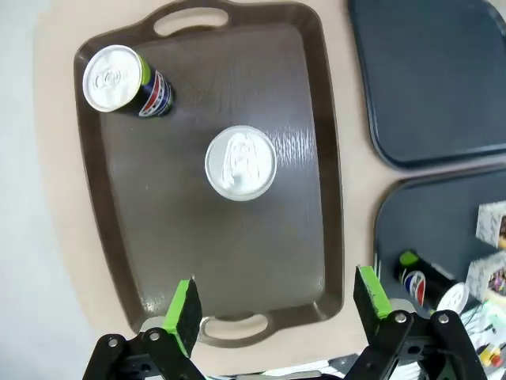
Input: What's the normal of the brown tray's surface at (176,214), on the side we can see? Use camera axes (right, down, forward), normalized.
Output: x=0.06, y=0.20, z=-0.98
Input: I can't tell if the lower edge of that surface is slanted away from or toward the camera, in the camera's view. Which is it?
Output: away from the camera
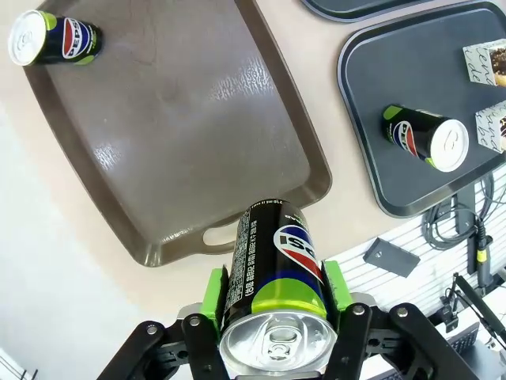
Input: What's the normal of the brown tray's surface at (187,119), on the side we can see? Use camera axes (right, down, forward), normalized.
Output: x=0.04, y=0.40, z=-0.92
